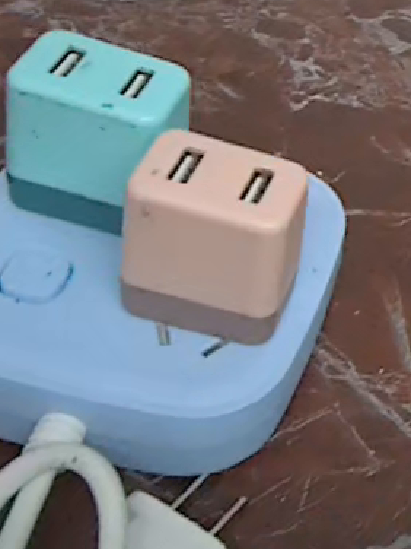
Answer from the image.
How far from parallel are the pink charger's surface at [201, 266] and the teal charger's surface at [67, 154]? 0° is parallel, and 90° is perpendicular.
2°

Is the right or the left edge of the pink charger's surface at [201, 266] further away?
left

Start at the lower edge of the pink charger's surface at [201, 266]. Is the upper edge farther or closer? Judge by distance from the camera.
closer

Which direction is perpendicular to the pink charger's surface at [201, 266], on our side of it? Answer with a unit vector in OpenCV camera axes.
x=-0.37, y=0.68, z=-0.64

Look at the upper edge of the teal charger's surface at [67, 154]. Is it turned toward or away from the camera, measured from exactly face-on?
toward

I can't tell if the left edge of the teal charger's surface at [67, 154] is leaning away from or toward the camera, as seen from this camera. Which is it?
away

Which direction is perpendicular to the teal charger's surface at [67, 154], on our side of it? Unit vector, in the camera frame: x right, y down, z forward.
x=-0.38, y=0.66, z=-0.65

